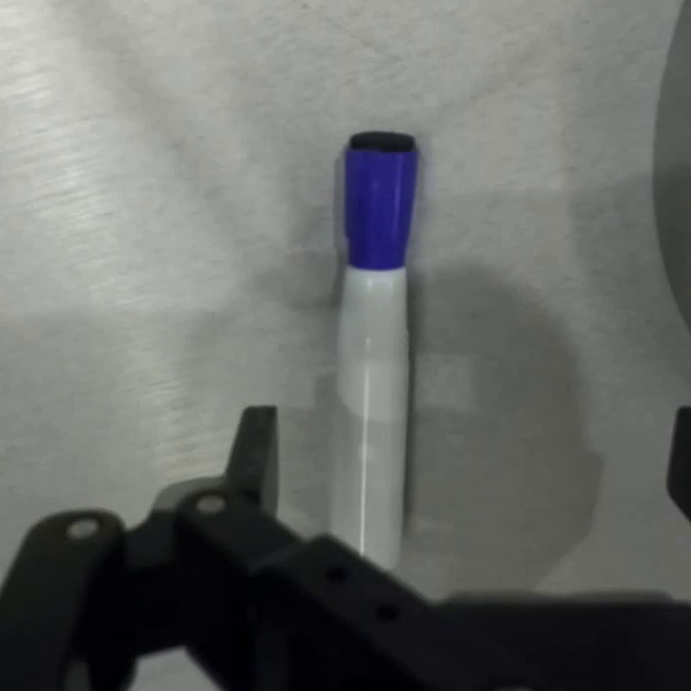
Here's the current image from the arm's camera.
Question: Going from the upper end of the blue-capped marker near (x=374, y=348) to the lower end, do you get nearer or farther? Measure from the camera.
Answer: farther

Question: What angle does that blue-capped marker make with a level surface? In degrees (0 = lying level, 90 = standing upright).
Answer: 2°

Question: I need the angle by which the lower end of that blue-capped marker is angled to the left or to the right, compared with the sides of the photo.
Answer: left by 2°

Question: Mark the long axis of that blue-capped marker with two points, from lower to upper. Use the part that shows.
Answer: (x=368, y=567) and (x=380, y=131)

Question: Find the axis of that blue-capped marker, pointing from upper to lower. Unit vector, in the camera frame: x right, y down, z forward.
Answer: [-0.01, 0.90, 0.44]

